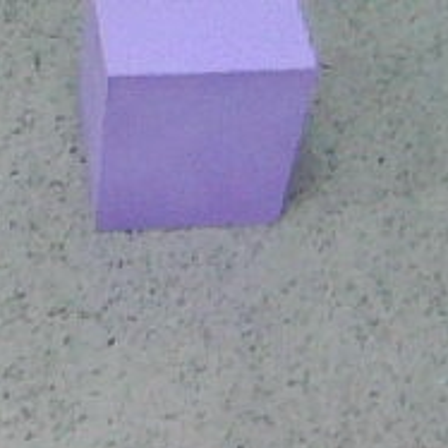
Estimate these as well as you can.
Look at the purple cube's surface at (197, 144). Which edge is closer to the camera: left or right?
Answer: Left
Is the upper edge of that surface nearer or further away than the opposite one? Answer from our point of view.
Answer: Nearer
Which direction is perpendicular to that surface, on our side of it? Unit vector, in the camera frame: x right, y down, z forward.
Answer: (0.16, 0.70, -0.69)
